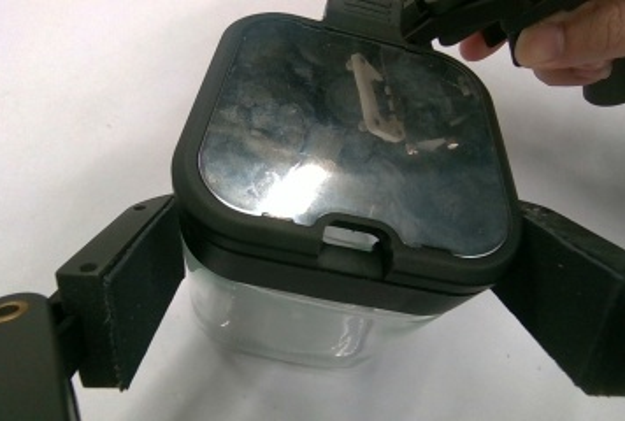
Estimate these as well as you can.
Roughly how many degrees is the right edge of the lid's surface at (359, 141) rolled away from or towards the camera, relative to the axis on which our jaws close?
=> away by 8 degrees
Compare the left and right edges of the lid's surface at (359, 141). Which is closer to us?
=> left
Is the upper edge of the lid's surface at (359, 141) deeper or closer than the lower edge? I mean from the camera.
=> deeper
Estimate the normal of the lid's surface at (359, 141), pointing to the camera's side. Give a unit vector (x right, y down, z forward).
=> (0.18, -0.51, -0.84)
